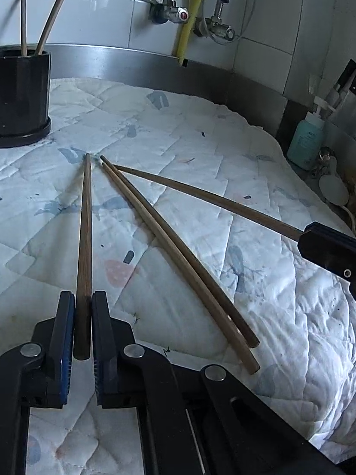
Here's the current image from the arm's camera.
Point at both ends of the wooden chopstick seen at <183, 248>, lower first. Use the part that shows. <256, 346> and <101, 155>
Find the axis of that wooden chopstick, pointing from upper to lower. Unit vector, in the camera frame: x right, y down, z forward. [0.57, 0.67, -0.48]
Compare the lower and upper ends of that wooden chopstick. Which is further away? the upper end
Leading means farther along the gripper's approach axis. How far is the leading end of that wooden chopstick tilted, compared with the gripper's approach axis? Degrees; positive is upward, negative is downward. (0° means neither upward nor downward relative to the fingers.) 29
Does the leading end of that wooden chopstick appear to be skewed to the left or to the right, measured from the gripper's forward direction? to the left
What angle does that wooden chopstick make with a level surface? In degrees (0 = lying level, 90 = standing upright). 1 degree
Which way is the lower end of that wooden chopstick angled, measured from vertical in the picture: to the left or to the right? to the right
